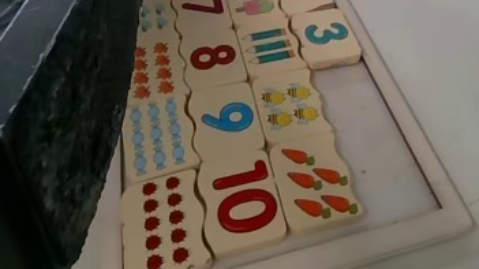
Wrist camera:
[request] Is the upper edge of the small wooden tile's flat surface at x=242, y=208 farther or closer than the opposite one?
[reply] farther
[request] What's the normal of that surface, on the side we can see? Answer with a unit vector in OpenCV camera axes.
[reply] x=-0.07, y=-0.59, z=-0.81
